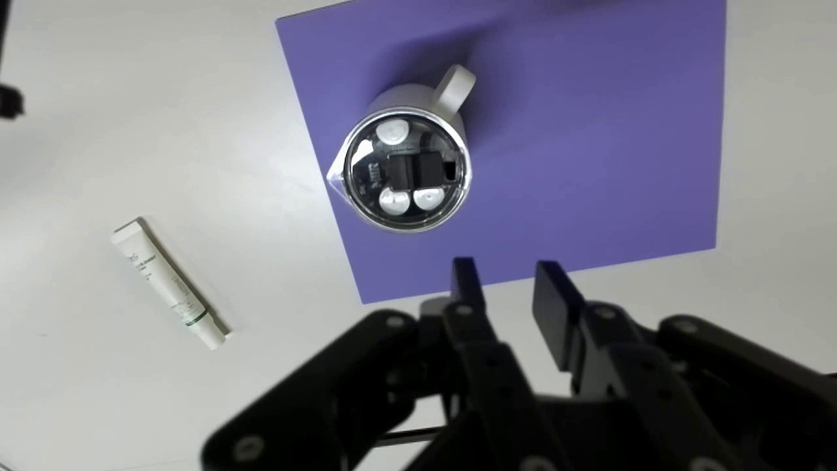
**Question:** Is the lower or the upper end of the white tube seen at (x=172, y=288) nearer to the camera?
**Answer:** the upper end

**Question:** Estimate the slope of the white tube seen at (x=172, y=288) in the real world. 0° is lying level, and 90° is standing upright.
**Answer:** 3°

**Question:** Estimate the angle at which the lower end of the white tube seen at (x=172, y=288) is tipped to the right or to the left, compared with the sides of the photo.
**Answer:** 40° to the right

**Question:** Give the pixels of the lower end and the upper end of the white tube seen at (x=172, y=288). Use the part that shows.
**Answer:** (x=219, y=345) and (x=121, y=227)

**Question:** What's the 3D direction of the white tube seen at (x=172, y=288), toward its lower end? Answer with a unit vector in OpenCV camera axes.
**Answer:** x=0.48, y=0.82, z=0.32

